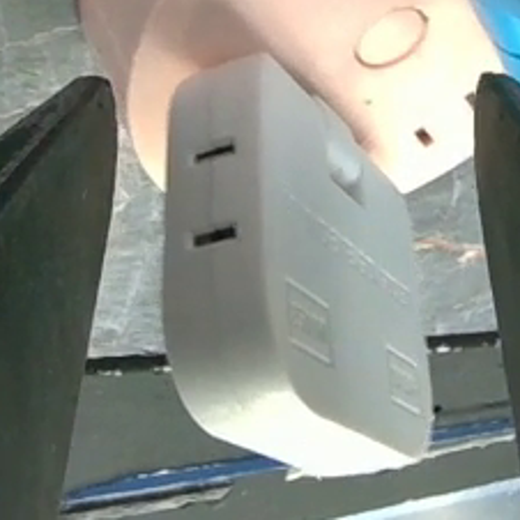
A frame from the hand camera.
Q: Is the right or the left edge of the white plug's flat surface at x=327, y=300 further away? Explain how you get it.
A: Normal (right, down, forward): [0.85, -0.19, -0.49]
Result: The right edge
